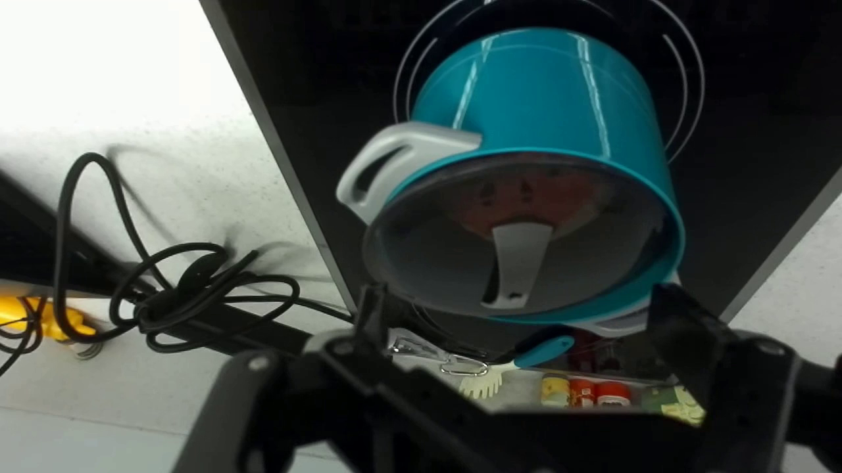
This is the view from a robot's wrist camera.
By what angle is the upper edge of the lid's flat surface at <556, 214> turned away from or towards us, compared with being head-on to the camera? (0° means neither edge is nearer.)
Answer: 49 deg towards
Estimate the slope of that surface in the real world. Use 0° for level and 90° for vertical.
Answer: 6 deg
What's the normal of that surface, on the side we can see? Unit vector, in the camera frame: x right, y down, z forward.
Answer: (-0.09, 0.78, -0.61)
